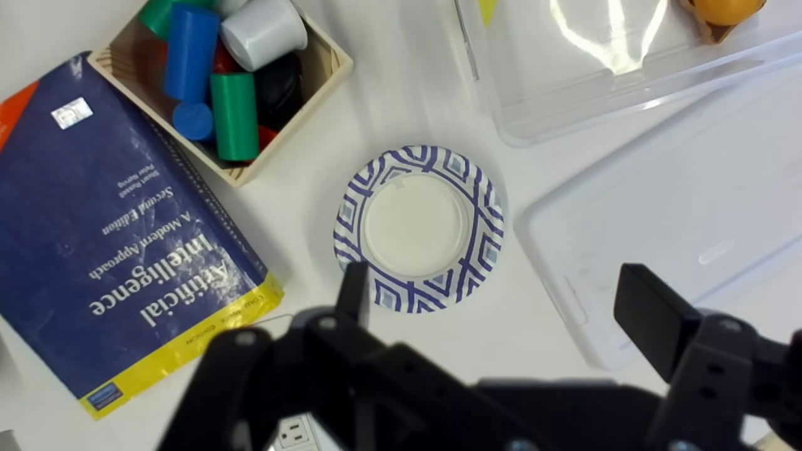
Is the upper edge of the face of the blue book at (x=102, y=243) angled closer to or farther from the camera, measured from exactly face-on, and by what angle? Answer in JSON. {"direction": "closer", "degrees": 14}
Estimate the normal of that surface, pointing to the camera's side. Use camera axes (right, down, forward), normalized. (0.12, 0.19, -0.97)
